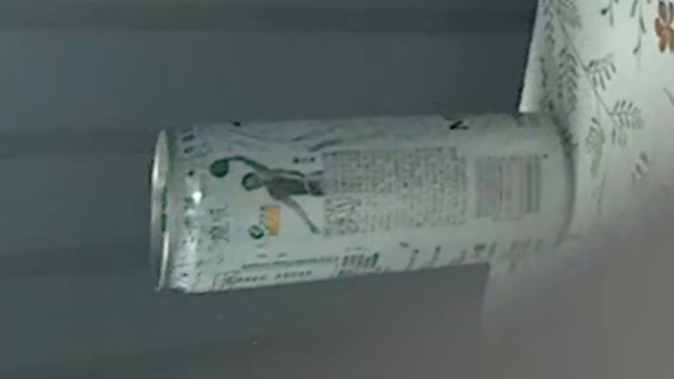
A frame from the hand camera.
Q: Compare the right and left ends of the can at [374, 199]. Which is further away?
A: right
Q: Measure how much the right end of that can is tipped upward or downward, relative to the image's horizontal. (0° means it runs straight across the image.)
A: up by 3 degrees
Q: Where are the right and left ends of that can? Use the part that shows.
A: [572, 187] and [150, 213]
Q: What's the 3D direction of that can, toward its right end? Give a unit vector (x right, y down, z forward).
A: [0.98, -0.02, 0.22]
